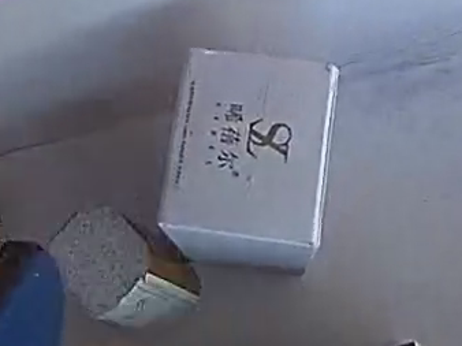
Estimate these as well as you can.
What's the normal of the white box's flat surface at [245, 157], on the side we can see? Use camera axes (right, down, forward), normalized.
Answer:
(-0.05, -0.21, -0.98)
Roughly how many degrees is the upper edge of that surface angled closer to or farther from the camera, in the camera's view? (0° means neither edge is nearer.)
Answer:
farther from the camera by 13 degrees
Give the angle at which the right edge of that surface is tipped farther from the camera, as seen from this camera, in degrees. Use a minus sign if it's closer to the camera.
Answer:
-2
